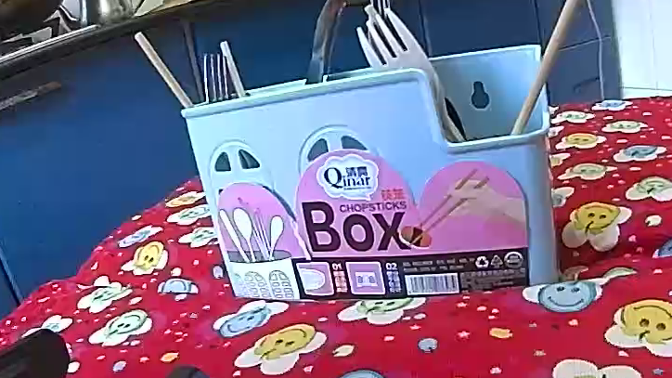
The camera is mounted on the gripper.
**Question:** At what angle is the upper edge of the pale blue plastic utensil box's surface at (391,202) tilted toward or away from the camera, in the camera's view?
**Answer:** toward by 20°

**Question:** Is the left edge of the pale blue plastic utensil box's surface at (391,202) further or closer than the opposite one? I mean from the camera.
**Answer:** further

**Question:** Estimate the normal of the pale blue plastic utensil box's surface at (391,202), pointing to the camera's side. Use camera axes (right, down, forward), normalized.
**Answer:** x=-0.33, y=0.31, z=-0.89

